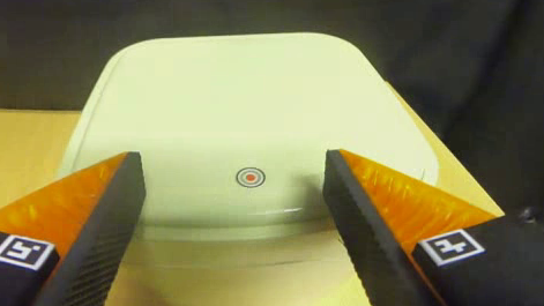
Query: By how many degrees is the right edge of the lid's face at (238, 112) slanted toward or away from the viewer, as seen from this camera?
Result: 1° away
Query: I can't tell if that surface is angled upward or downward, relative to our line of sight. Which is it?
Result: Up
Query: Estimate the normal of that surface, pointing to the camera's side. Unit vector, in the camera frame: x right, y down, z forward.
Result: [0.06, -0.68, -0.73]
